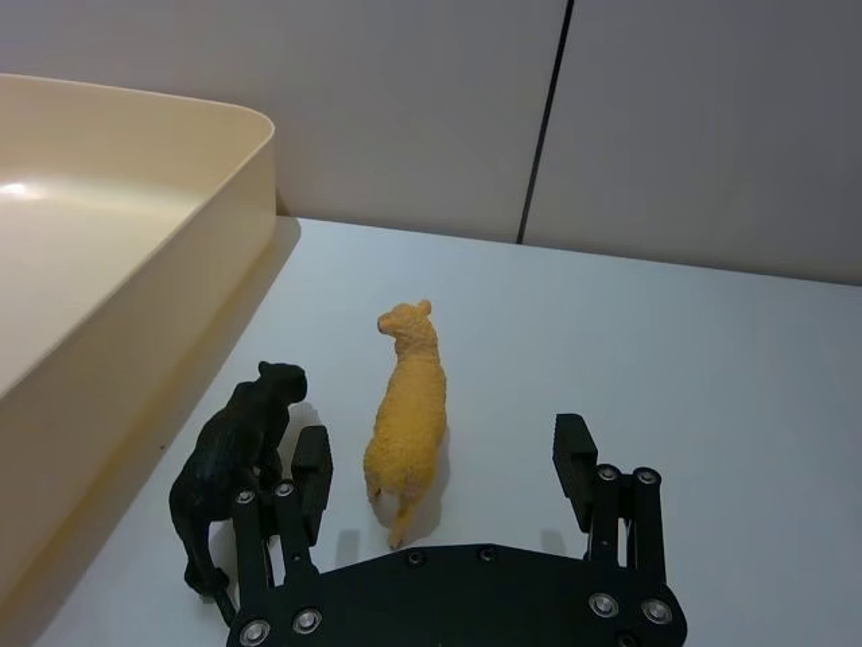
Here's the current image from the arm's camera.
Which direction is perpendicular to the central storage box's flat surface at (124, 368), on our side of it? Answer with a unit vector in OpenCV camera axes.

[0.97, 0.25, 0.03]

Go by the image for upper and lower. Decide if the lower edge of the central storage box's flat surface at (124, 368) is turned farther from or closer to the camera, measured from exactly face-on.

Farther.

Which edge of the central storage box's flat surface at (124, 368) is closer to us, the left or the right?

Left.

